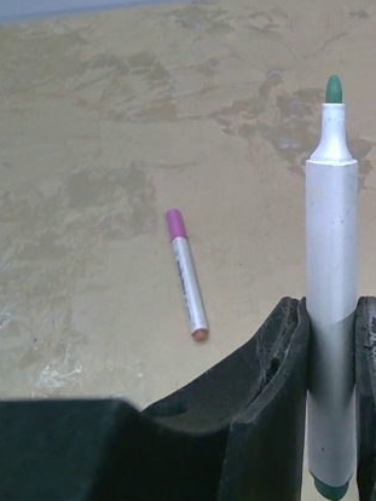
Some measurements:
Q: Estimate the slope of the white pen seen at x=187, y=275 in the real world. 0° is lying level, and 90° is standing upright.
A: 2°
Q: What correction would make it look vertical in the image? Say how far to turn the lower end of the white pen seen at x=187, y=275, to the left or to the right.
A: turn it left by 13°
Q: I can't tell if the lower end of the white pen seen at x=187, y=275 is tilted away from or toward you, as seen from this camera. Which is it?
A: toward
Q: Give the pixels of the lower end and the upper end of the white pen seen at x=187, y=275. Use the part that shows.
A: x=203, y=341 and x=172, y=209
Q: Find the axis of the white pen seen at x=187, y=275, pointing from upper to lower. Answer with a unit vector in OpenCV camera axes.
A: (0.20, 0.84, -0.50)
